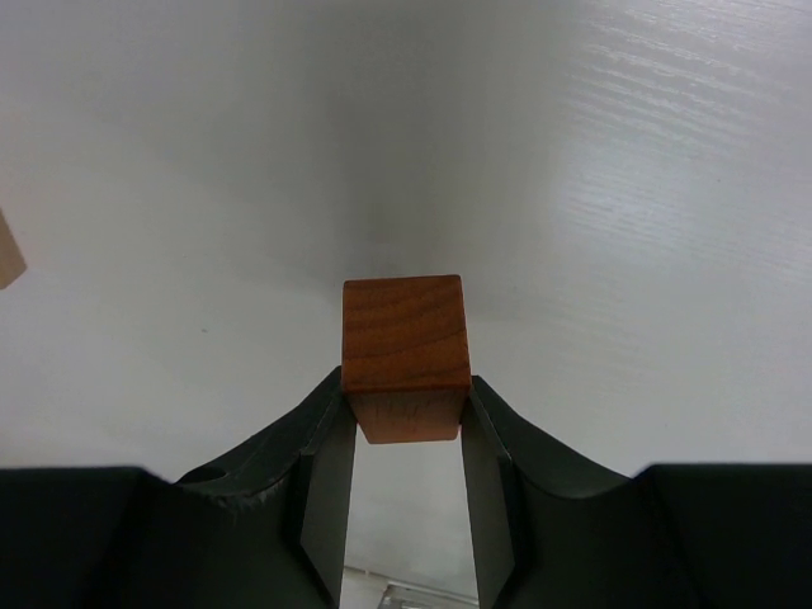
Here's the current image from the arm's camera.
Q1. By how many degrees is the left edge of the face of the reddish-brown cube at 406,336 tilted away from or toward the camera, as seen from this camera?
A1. Away by 4 deg

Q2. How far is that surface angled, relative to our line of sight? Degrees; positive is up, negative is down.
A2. 22

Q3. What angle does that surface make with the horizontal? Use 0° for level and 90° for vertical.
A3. 69 deg

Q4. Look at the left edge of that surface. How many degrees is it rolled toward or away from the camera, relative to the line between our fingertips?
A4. Away by 3 deg

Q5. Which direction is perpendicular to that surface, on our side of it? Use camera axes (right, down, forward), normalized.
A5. (-0.06, -0.43, -0.90)

